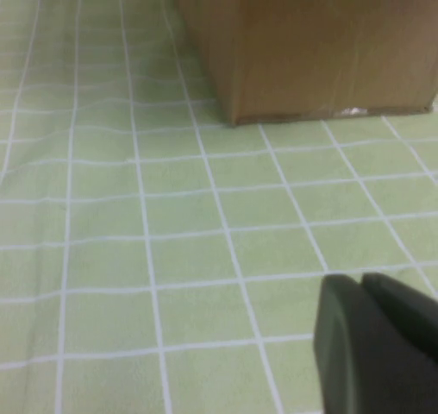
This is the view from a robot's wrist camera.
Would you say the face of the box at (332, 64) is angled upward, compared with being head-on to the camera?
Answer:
No
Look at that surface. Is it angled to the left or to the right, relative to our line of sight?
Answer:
Right
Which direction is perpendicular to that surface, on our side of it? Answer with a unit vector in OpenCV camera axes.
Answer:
x=0.16, y=0.69, z=-0.70
